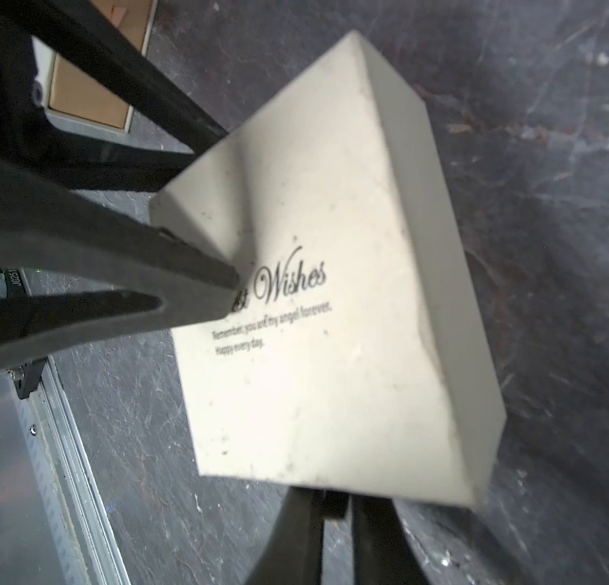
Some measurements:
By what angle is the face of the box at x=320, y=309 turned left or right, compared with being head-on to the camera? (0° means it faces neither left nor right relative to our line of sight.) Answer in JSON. {"direction": "left", "degrees": 35}
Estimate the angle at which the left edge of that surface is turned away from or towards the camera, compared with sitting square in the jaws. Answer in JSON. {"direction": "away", "degrees": 32}
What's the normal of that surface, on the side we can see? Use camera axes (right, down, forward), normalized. [-0.61, 0.08, -0.79]
